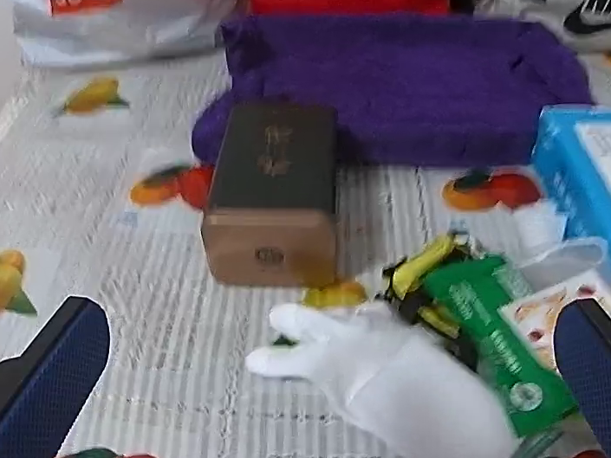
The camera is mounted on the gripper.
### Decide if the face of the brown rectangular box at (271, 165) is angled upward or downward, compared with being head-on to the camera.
up

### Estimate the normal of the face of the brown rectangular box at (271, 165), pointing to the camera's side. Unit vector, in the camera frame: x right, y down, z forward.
[-0.04, -0.65, -0.76]

